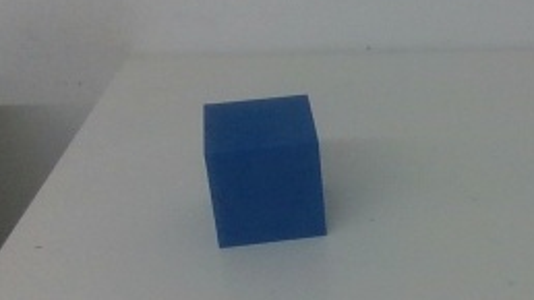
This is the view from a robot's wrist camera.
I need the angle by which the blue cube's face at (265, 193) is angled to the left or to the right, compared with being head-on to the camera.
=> To the right by 7 deg.
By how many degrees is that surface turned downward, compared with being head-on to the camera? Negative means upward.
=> 35
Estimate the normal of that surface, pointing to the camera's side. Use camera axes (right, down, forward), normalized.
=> x=0.10, y=0.54, z=-0.84
